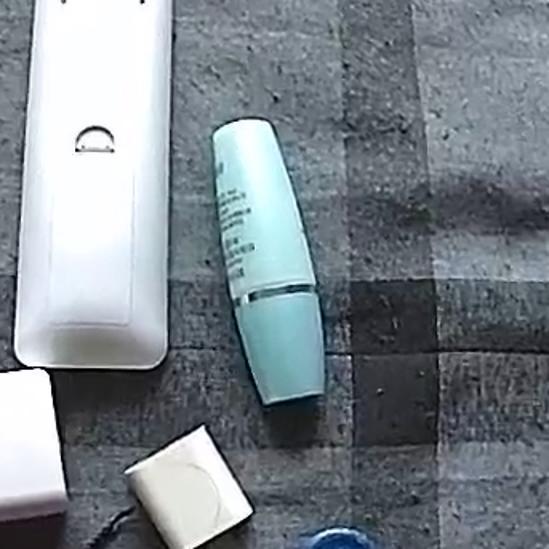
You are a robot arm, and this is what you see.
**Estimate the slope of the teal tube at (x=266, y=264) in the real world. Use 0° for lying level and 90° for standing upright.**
4 deg

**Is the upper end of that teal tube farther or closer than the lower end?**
Farther

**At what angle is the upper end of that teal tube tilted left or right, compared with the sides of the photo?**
10 deg left

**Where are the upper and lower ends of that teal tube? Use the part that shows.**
(x=239, y=119) and (x=292, y=408)

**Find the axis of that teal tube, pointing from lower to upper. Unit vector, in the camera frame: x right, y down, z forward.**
[-0.18, -0.97, 0.15]

